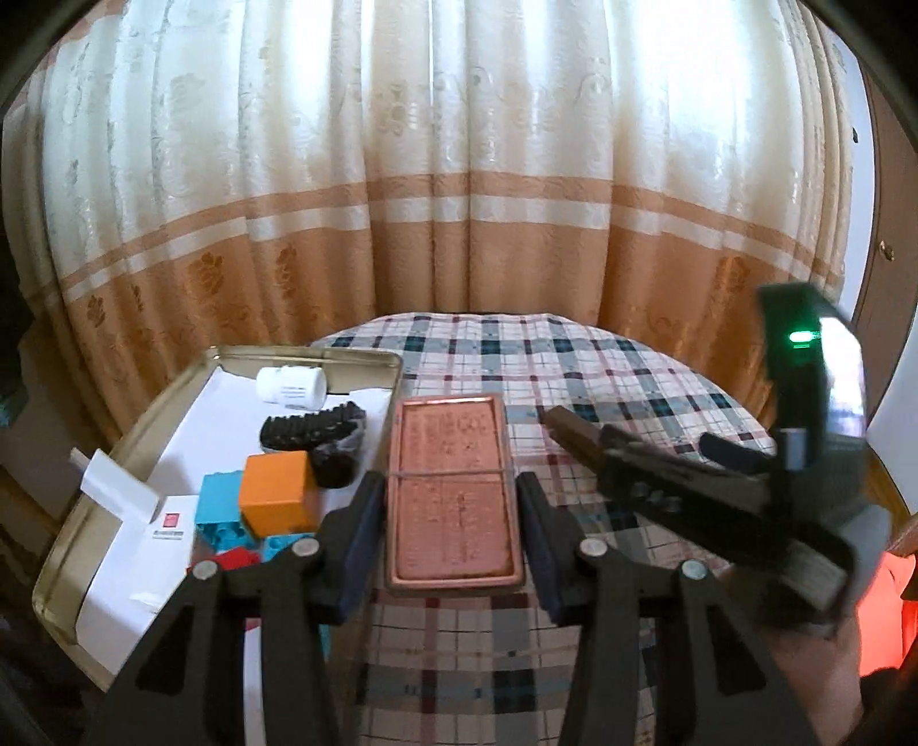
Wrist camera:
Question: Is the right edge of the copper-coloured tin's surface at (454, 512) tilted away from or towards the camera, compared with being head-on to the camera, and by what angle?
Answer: 4° towards

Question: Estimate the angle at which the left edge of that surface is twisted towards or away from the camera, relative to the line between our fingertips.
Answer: 5° away

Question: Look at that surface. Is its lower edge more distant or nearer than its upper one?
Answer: nearer

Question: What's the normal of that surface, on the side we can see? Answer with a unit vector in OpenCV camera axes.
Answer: [-0.05, -0.65, -0.76]

